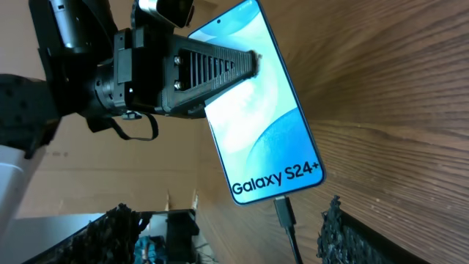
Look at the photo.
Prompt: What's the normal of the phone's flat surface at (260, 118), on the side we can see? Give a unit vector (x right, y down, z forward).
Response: x=-0.42, y=-0.04, z=-0.91

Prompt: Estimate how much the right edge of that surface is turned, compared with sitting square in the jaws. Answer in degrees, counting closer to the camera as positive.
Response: 25

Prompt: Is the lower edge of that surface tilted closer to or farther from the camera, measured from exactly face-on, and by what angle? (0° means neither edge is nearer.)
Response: Closer to the camera by 6 deg

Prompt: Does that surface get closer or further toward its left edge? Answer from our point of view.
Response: Further

